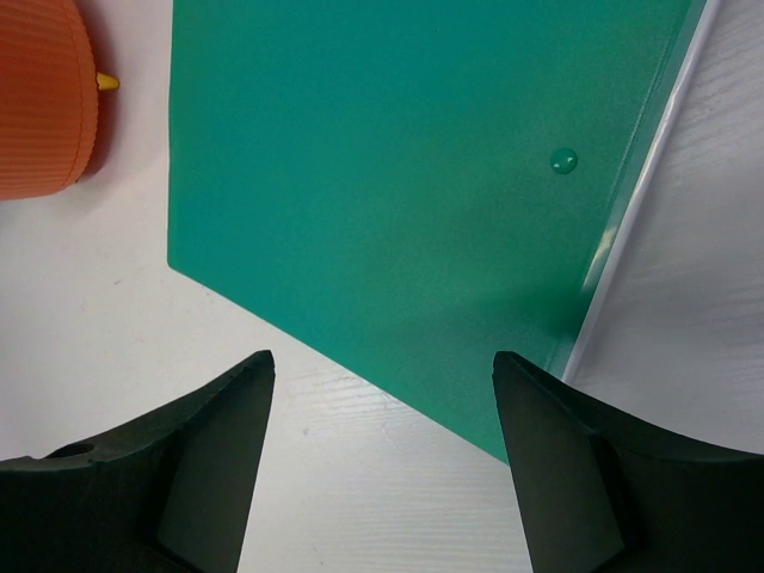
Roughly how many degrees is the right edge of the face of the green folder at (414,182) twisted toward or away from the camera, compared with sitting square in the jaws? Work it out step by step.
Normal (right, down, forward): x=-0.57, y=0.19, z=-0.80
Line between the fingertips: x=1.00, y=-0.01, z=-0.01
Result: Toward by 34°.
